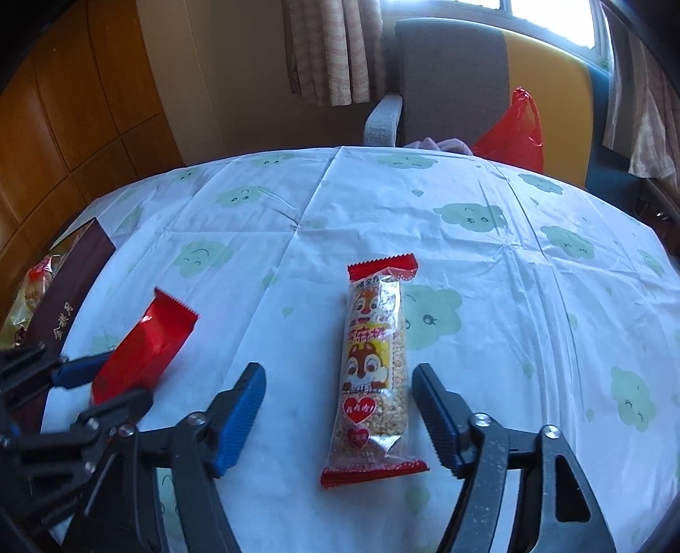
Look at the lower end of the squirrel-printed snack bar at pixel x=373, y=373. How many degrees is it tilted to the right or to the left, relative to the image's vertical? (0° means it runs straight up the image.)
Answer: Left by 2°.
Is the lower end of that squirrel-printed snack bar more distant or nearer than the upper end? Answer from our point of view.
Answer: Nearer.
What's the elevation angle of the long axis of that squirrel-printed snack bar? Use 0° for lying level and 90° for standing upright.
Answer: 1°.
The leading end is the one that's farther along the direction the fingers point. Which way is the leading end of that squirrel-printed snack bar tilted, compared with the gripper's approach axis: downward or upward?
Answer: Up.
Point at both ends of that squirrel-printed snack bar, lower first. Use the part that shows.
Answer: x=367, y=491 and x=373, y=252
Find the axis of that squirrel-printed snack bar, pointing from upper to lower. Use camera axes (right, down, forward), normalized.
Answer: (-0.08, 0.75, -0.66)
